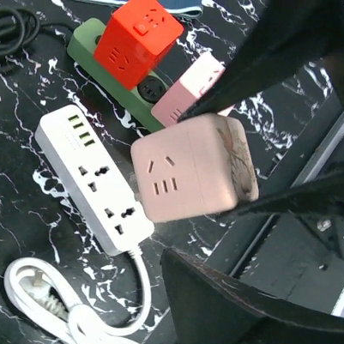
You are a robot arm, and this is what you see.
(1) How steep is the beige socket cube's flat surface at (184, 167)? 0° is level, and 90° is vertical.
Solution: 62 degrees
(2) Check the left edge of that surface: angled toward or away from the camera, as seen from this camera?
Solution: away from the camera
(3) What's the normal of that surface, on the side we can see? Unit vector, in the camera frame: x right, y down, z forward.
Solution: (-0.45, 0.01, -0.89)
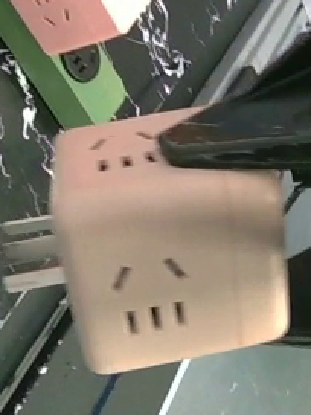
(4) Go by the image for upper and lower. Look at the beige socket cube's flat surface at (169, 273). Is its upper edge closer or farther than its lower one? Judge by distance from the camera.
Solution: closer
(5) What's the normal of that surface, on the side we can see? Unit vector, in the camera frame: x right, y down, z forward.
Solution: (0.13, 0.47, -0.87)
